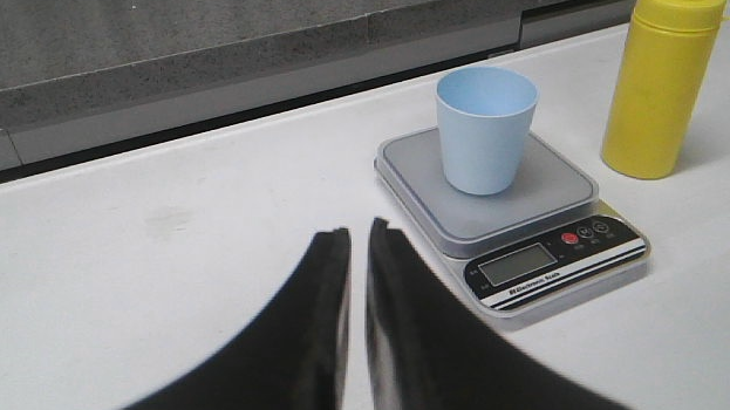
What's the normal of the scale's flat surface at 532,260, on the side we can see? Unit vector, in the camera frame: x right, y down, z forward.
x=0.00, y=-0.68, z=-0.73
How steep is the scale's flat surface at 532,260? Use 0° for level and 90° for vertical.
6°
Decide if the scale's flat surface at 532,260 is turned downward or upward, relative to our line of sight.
upward
